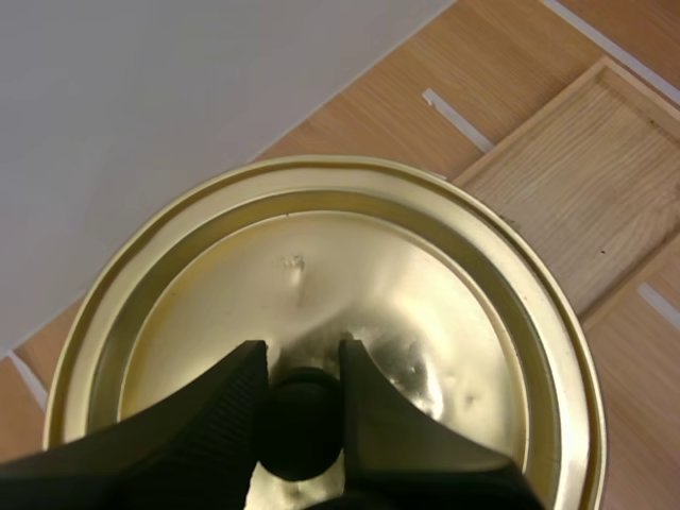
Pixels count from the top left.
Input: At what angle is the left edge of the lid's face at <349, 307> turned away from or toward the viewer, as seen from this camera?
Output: 2° away from the viewer
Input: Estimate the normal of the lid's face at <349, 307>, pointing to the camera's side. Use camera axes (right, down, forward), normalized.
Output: (-0.06, -0.15, -0.99)
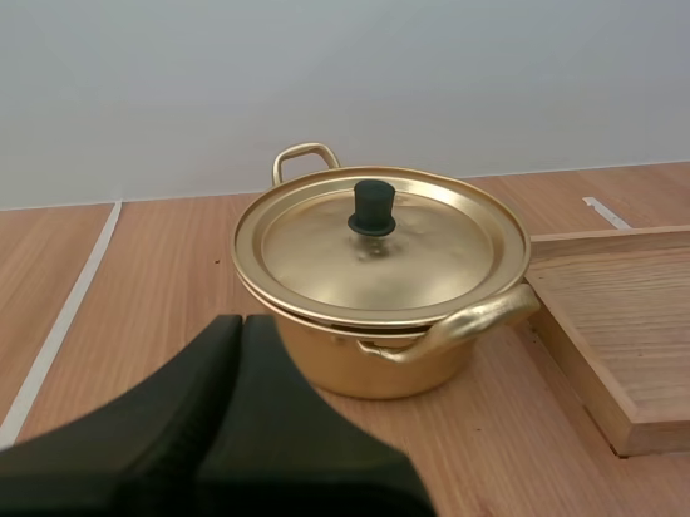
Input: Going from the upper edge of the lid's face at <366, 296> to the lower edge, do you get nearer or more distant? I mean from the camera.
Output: Nearer
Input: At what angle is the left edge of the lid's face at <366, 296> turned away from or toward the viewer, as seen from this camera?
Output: 1° away from the viewer
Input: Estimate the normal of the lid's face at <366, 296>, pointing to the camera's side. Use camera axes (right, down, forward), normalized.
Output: (-0.03, -0.83, -0.56)
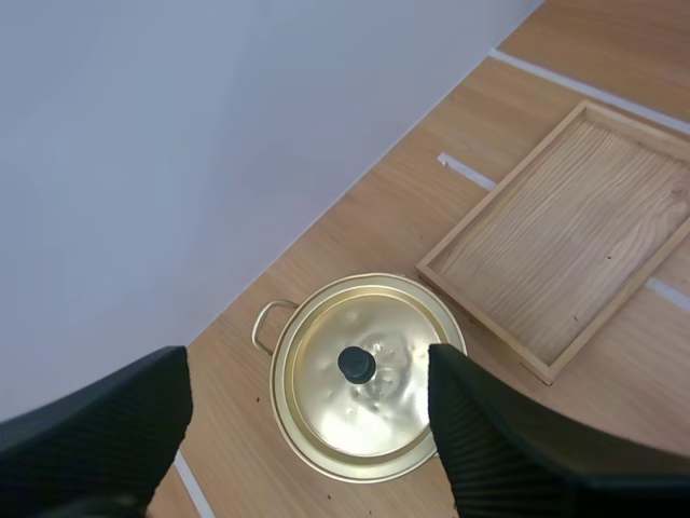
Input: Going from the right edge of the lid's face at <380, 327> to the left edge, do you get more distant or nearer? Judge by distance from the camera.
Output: More distant
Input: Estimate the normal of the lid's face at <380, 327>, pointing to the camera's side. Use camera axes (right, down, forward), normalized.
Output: (-0.37, -0.43, -0.83)
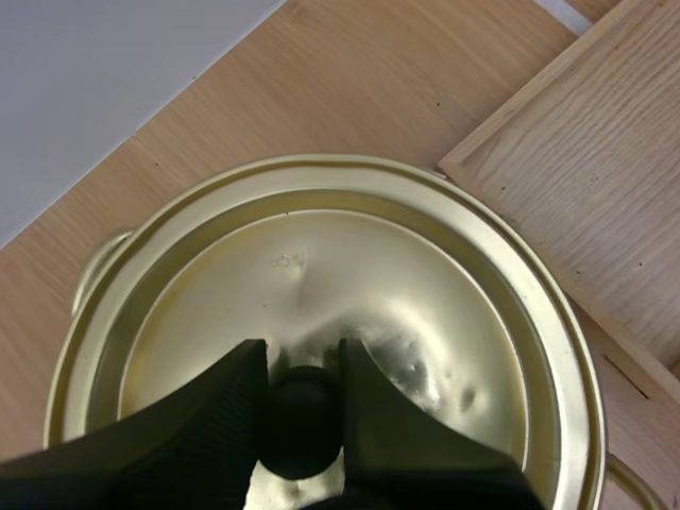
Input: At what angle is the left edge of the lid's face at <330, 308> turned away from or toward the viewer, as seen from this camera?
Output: 0°
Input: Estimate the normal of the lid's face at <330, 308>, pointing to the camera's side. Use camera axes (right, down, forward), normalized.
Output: (0.02, -0.06, -1.00)
